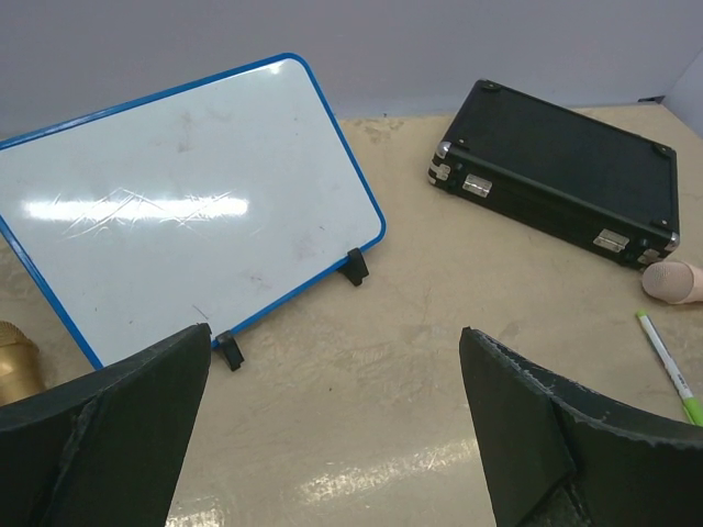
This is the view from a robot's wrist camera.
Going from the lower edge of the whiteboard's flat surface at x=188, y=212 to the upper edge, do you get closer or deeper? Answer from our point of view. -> Deeper
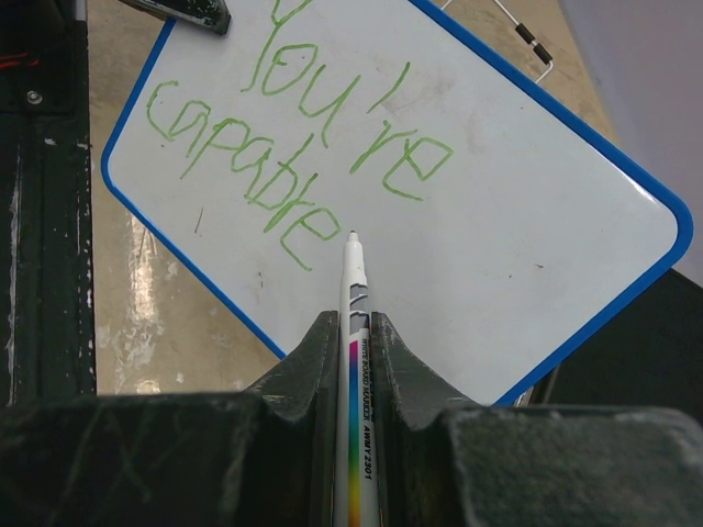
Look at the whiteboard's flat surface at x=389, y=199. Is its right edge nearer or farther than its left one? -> Nearer
